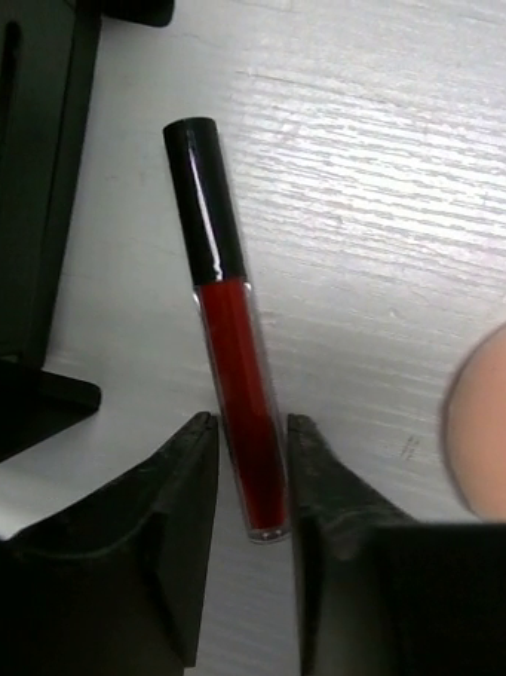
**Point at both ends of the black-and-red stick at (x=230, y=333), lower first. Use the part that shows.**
(x=273, y=540) and (x=187, y=118)

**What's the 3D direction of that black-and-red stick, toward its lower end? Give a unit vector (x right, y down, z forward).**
x=0.20, y=0.98, z=0.04

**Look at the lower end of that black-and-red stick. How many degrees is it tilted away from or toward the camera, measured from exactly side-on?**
away by 2 deg

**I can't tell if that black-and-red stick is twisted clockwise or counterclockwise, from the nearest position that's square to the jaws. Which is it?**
counterclockwise

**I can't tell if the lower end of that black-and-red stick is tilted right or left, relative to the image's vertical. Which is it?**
right

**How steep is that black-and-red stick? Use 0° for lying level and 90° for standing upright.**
1 deg

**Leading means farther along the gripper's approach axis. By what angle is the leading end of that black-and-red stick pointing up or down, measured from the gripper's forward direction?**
up by 45 deg

